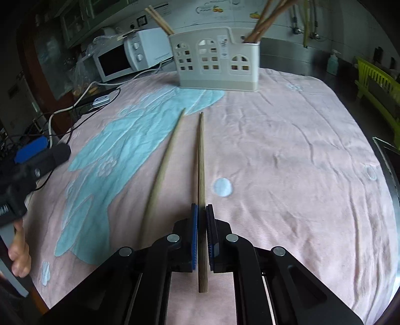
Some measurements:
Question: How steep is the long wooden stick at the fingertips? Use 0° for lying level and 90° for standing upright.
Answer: 2 degrees

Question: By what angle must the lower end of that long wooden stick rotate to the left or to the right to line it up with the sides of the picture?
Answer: turn it left by 1 degree

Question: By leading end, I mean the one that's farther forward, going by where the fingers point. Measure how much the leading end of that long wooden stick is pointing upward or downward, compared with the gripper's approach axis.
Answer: up by 35 degrees

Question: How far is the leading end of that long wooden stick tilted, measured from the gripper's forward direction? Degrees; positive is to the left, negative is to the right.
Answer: 0

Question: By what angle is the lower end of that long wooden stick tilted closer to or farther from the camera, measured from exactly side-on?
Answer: closer by 42 degrees

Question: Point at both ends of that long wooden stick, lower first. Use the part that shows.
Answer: [202, 292] and [200, 112]

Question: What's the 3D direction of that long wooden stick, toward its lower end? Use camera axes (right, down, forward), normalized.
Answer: x=0.01, y=0.73, z=-0.69

